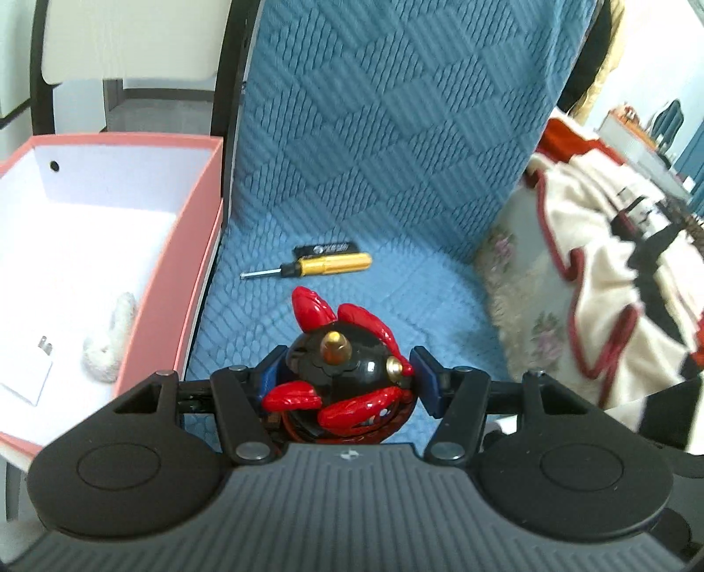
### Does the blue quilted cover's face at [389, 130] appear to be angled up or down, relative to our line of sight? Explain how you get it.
Normal (right, down, forward): (0.10, 0.70, -0.70)
Result: down

